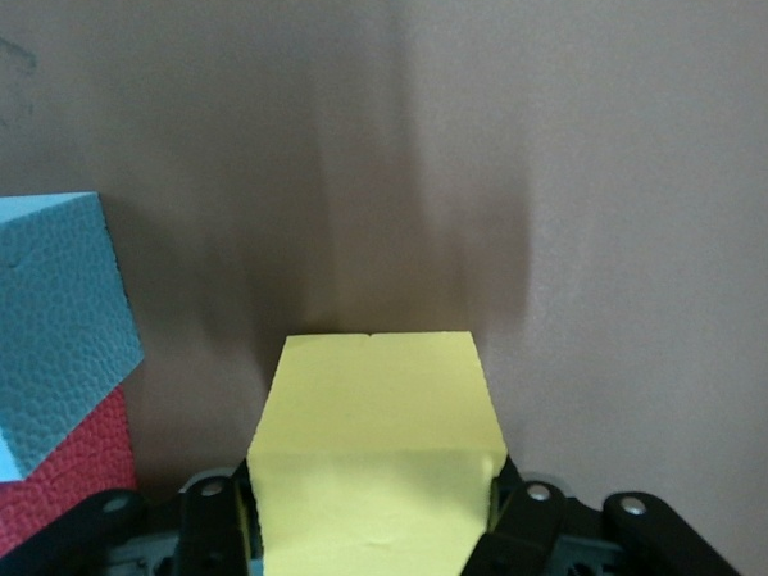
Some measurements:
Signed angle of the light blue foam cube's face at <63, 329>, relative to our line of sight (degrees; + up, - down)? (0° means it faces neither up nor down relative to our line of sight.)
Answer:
5
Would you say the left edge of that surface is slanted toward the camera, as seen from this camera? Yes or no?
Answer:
Yes.
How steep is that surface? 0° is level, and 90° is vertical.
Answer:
90 degrees.
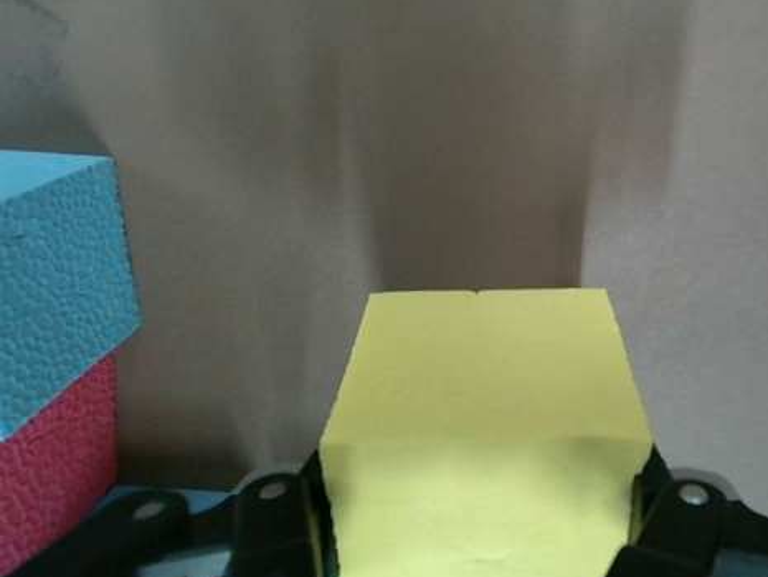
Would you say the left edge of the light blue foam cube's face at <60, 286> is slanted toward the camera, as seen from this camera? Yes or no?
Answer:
Yes.
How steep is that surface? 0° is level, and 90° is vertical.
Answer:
90 degrees.
